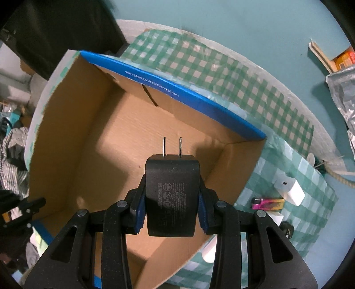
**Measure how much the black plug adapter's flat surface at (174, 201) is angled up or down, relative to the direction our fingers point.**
16° up

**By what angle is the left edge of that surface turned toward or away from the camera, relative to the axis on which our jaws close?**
0°

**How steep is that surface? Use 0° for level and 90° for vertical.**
5°

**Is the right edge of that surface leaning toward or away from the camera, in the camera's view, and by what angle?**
2° away

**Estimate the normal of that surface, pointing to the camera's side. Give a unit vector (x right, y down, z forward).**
(0.04, -0.02, -1.00)

